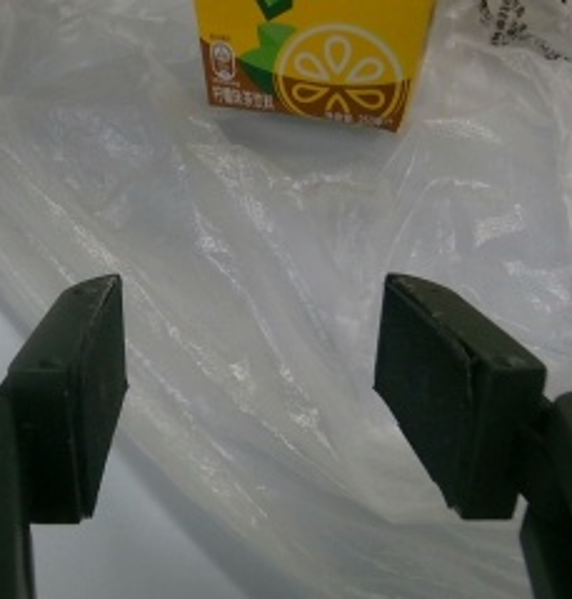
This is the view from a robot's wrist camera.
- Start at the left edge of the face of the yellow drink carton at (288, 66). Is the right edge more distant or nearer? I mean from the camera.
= nearer
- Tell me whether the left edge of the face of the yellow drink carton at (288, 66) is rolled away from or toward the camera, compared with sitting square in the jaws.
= away
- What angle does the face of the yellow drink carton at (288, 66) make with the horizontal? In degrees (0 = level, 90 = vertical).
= 74 deg
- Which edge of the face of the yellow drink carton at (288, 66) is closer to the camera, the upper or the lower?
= upper
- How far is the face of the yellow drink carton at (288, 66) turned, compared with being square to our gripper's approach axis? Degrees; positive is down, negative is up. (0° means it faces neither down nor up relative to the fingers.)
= 34
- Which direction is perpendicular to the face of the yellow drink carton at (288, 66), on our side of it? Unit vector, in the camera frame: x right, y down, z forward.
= x=-0.29, y=0.73, z=-0.62
